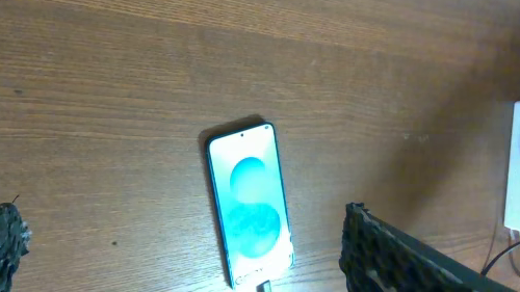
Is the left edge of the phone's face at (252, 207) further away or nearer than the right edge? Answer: nearer
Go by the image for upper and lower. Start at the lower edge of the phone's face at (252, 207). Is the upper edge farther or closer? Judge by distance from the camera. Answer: closer
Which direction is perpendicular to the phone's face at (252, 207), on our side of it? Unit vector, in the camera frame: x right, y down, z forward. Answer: [0.57, 0.16, -0.80]
